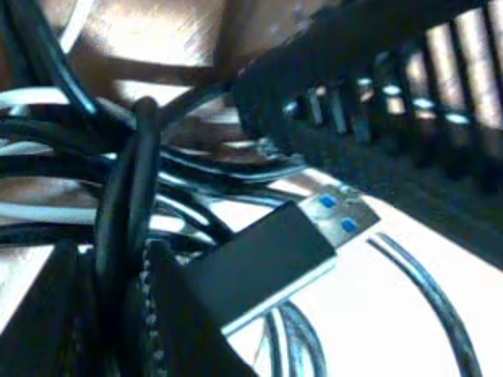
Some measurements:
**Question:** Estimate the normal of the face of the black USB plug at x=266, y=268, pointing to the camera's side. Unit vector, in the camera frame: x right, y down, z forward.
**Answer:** [0.15, -0.36, -0.92]

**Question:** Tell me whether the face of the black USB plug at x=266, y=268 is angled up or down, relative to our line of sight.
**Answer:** Up.

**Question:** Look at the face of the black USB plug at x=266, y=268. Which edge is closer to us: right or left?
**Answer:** The left edge.

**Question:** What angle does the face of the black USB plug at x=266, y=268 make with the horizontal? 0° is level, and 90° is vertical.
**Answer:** 43°.

